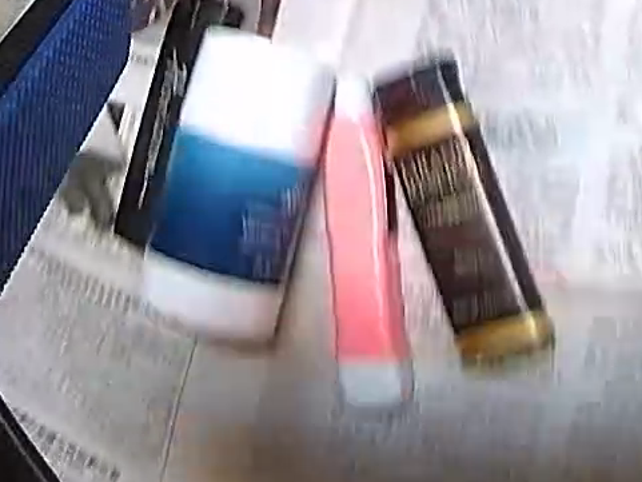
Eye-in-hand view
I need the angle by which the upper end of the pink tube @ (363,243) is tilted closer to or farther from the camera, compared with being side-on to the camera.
Farther from the camera by 3 degrees.
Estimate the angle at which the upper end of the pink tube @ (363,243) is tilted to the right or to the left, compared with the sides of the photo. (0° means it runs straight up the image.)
To the left by 6 degrees.
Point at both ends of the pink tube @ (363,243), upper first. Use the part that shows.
(348,75) and (382,408)
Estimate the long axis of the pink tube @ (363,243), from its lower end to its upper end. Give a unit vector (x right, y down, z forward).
(-0.06, -1.00, 0.06)
